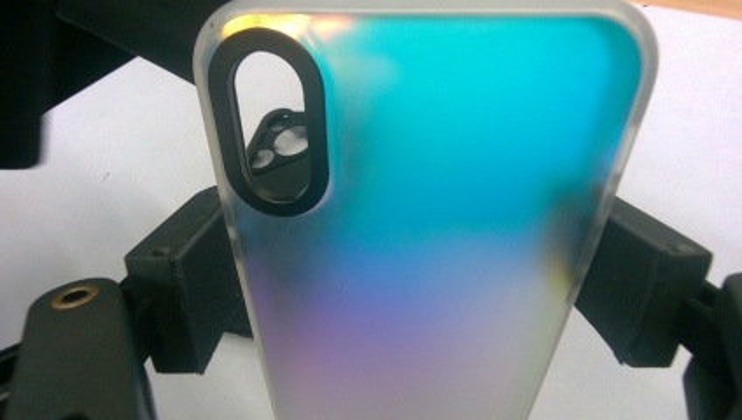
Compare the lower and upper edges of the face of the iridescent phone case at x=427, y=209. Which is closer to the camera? the upper edge
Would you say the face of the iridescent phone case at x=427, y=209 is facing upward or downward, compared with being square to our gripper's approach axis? downward
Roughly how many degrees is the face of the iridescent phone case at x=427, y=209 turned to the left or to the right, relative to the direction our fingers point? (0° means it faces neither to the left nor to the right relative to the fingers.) to the left by 1°
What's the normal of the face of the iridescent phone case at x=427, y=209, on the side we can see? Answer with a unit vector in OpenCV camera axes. (-0.01, 0.50, -0.87)
